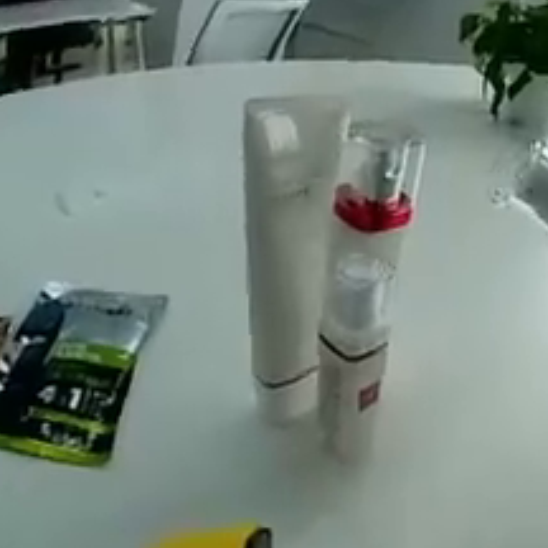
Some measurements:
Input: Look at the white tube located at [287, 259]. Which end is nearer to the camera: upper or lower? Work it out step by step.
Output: Ends: lower [292, 422]; upper [298, 98]
Axis, upper to lower (right, down, forward): [0.01, 0.87, 0.50]
Result: The upper end.
